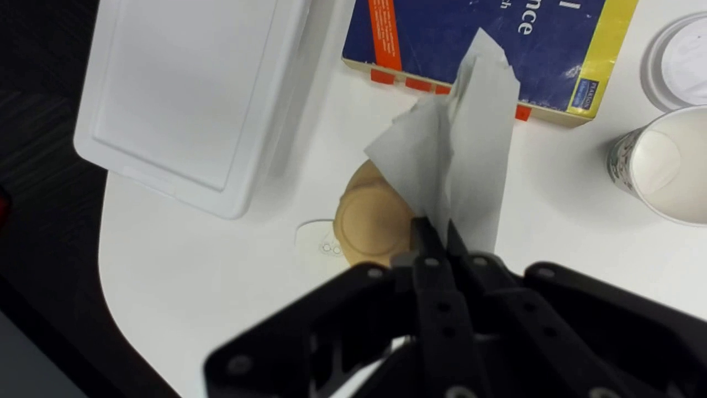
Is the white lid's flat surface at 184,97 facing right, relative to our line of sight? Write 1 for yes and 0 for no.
0

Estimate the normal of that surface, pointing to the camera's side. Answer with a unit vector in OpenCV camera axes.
[-0.29, 0.11, -0.95]

